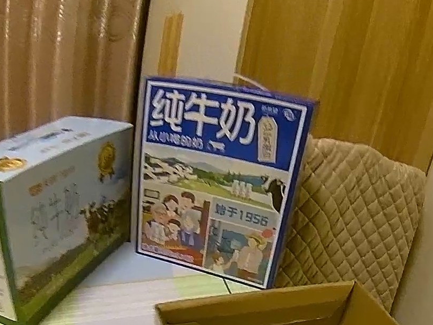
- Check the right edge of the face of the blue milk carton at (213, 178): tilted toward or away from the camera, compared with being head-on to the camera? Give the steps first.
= Normal (right, down, forward): [-0.34, 0.23, -0.91]
Result: Toward the camera
